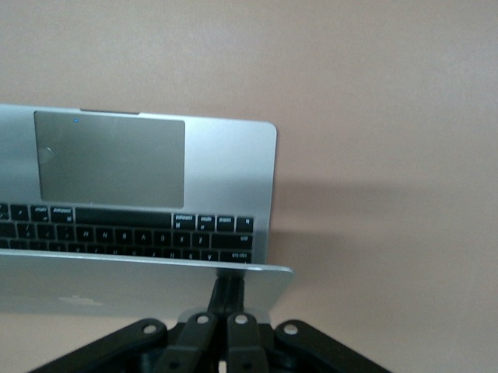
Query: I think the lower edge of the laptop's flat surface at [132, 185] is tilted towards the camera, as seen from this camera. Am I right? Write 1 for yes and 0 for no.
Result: 0
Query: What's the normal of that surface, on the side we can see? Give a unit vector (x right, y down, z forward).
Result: [0.02, 0.21, -0.98]
